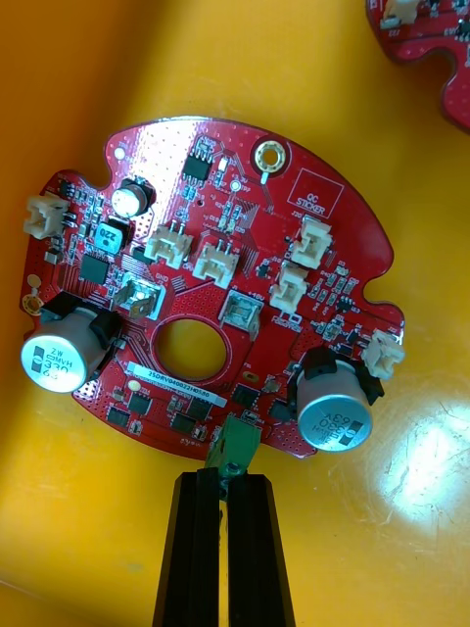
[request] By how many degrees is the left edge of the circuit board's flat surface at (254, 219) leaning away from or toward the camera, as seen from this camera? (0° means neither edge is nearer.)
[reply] Away by 2°
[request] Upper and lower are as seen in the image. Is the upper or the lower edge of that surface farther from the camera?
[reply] Lower
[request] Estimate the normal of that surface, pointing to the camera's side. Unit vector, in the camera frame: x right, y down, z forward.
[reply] (-0.08, 0.38, -0.92)
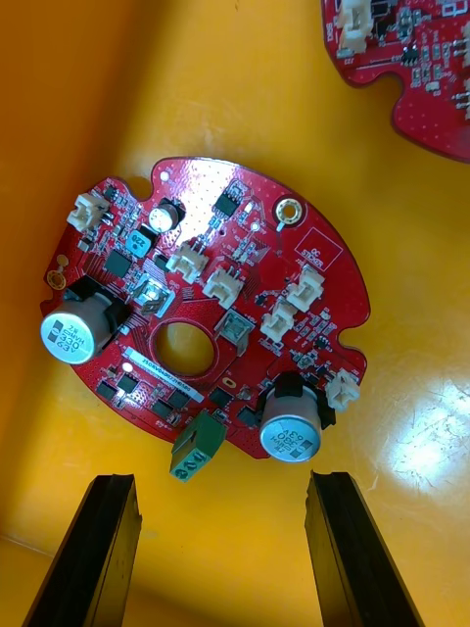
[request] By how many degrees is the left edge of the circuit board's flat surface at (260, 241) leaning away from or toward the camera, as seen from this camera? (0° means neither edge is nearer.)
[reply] Away by 6°
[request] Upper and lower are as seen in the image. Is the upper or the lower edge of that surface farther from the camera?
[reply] Lower
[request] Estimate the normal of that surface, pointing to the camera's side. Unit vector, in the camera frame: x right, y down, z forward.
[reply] (-0.16, 0.43, -0.89)
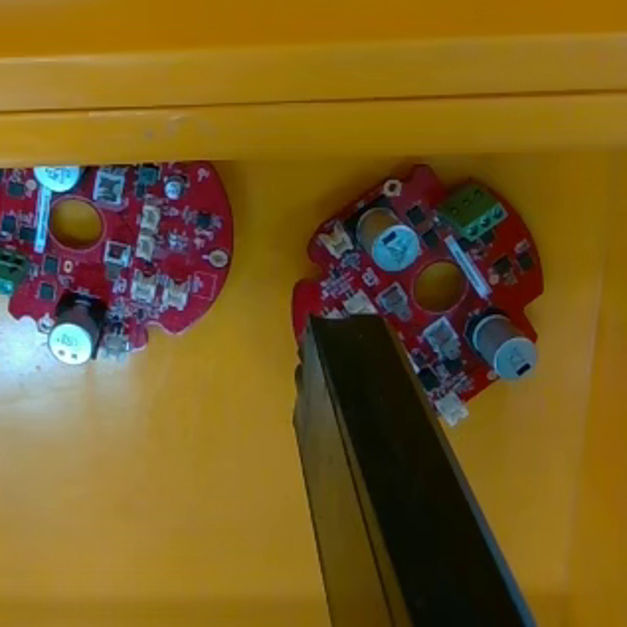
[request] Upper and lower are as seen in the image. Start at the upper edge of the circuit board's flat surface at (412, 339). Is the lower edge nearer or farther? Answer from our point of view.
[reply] Farther
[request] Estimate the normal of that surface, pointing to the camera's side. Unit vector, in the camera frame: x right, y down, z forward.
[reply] (0.32, 0.49, -0.81)
